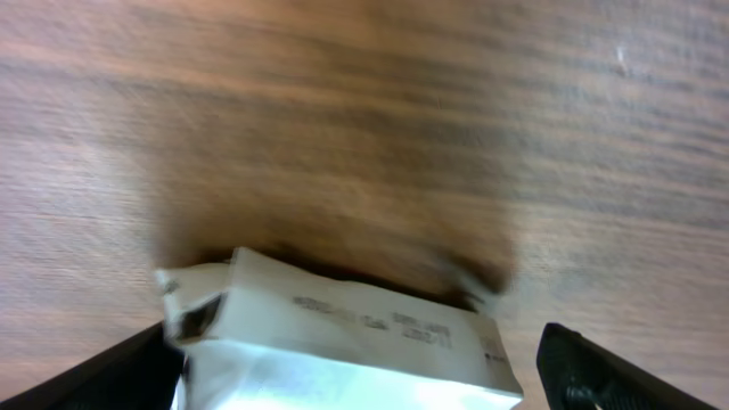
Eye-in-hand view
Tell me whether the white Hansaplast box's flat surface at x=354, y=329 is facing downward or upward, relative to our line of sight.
up
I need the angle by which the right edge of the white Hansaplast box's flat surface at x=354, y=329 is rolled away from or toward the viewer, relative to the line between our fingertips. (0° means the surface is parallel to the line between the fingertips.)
away by 25°
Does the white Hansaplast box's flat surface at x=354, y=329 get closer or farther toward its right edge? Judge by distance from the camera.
farther
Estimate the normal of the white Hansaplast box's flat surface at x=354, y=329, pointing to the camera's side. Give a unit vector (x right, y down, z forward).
(0.43, -0.70, -0.57)
